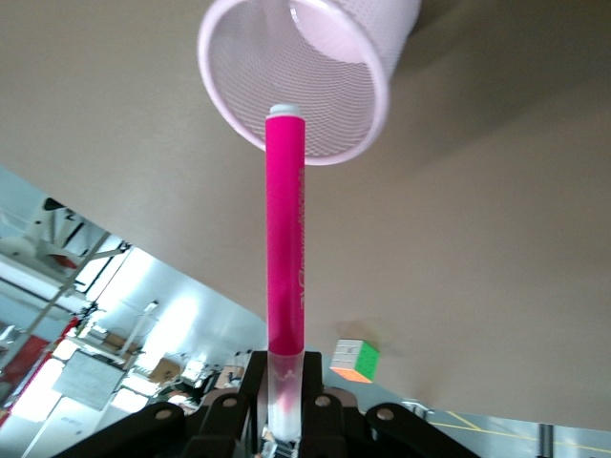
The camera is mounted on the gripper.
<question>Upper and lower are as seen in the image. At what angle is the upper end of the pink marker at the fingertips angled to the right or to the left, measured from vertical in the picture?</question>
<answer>0°</answer>
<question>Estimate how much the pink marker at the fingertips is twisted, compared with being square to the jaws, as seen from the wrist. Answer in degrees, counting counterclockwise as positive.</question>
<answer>-1</answer>
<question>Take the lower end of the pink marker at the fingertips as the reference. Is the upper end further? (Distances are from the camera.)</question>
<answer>no</answer>
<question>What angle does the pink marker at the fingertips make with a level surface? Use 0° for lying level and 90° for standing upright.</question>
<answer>47°</answer>
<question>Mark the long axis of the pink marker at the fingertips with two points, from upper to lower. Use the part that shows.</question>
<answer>x=284, y=104 and x=287, y=440</answer>
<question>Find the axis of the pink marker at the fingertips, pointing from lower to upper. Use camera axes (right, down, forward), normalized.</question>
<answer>(0.00, -0.99, -0.13)</answer>
